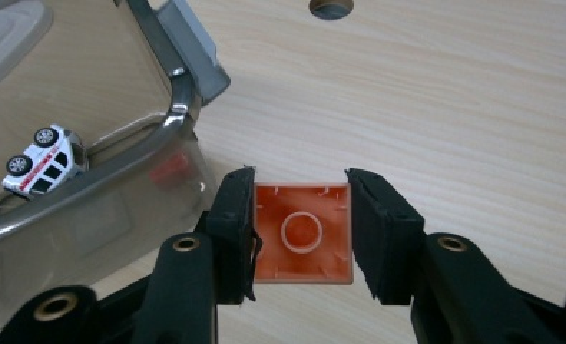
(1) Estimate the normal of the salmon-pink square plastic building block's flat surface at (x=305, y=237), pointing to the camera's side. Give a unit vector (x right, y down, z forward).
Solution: (-0.05, -0.20, -0.98)
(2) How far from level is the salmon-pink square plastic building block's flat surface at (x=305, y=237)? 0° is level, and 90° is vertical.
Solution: 15 deg
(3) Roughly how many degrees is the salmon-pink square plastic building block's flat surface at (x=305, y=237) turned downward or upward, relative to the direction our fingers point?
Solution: up by 30 deg
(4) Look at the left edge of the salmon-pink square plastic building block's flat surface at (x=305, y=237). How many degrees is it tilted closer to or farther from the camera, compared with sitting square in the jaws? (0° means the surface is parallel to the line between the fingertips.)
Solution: farther by 5 deg
